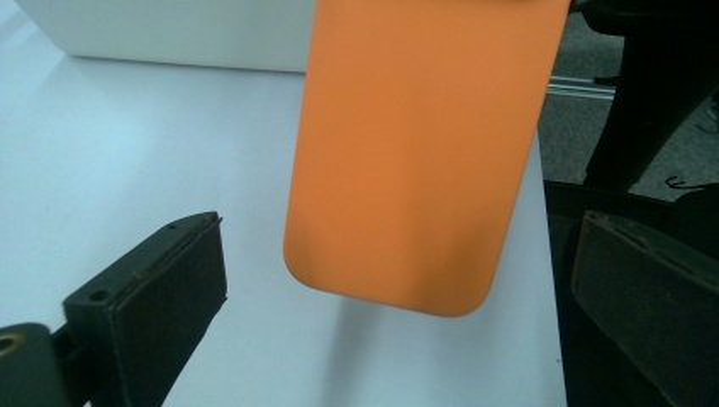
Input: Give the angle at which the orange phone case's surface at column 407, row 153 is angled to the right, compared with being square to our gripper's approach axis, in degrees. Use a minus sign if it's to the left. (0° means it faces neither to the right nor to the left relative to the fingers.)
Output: -7
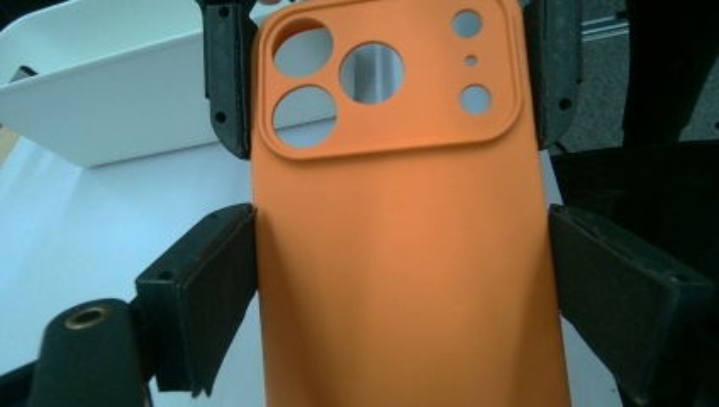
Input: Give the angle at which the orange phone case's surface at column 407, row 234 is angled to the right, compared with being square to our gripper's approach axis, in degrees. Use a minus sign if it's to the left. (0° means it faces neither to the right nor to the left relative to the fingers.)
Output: -7
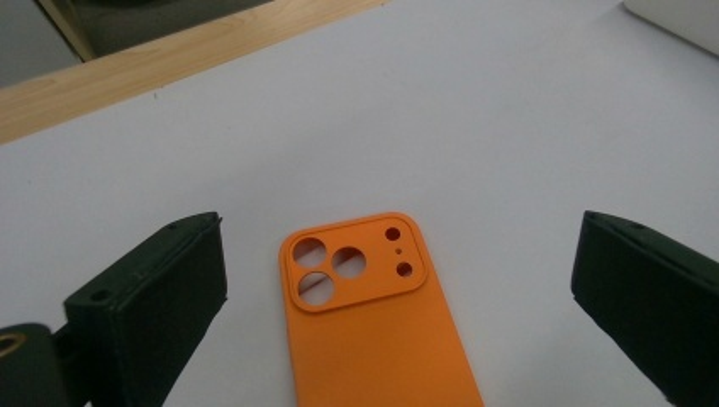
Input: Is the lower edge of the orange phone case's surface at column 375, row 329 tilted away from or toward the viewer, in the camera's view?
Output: Toward
